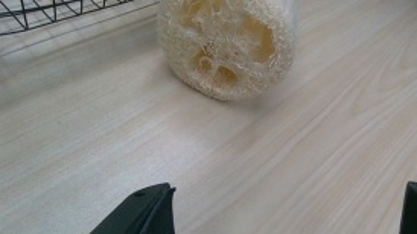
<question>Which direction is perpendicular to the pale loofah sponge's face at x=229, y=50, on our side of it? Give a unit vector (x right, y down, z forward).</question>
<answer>(-0.30, 0.68, -0.67)</answer>
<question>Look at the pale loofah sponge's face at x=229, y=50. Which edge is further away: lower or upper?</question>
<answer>The lower edge.</answer>
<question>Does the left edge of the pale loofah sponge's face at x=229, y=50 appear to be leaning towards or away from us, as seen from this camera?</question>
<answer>Away from us.</answer>
